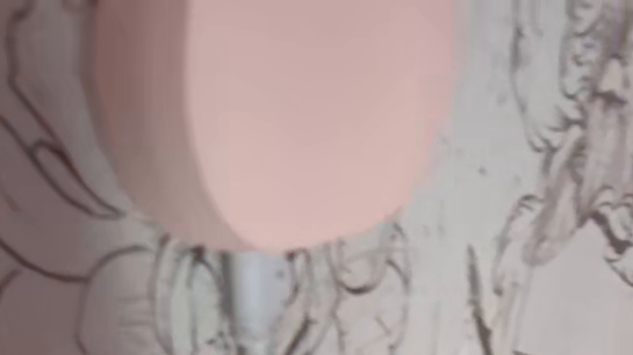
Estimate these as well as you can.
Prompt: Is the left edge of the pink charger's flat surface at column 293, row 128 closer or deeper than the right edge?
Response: closer

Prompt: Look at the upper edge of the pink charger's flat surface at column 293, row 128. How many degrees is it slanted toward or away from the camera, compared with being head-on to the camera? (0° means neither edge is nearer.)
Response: toward by 1°

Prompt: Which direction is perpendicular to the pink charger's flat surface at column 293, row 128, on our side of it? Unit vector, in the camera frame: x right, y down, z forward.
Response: (0.75, 0.04, -0.66)

